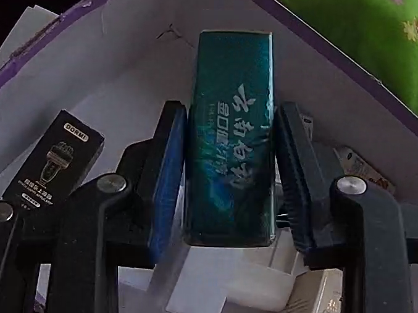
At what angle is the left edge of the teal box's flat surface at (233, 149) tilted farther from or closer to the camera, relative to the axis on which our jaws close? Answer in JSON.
{"direction": "farther", "degrees": 1}
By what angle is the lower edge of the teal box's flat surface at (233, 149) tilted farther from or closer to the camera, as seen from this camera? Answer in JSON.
{"direction": "closer", "degrees": 4}
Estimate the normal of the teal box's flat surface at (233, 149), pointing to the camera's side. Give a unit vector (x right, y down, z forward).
x=-0.04, y=-0.05, z=-1.00
